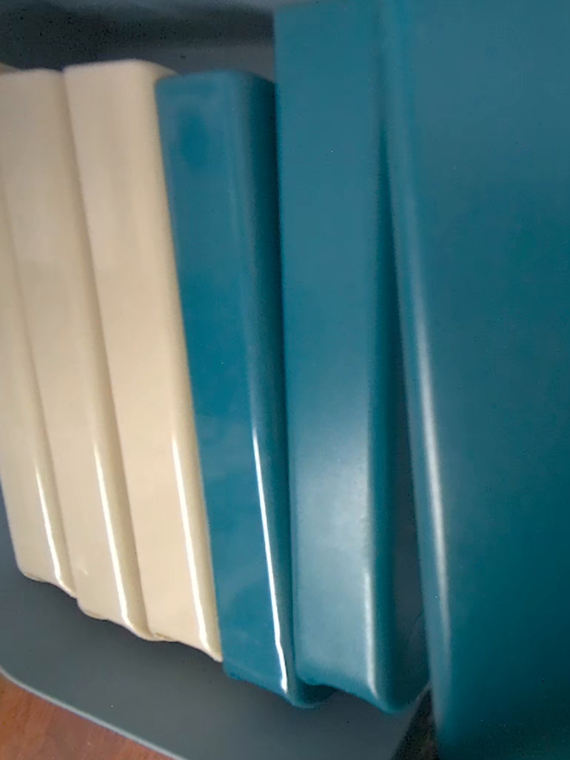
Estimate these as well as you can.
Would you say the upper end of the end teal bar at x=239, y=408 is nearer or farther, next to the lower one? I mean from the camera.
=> Nearer.
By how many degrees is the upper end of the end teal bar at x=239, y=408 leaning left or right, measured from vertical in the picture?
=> 4 degrees left.
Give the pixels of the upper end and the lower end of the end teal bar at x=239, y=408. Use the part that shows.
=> x=213, y=64 and x=263, y=719
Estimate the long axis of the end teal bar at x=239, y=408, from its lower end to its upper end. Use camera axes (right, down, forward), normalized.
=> [-0.03, -0.99, -0.13]
